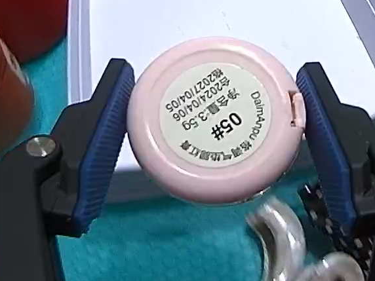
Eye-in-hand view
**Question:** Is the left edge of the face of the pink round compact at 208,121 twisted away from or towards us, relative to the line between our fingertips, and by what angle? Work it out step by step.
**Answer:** Normal (right, down, forward): (-0.09, -0.22, -0.97)
Line between the fingertips: (1.00, 0.01, -0.04)
Result: 3 degrees away

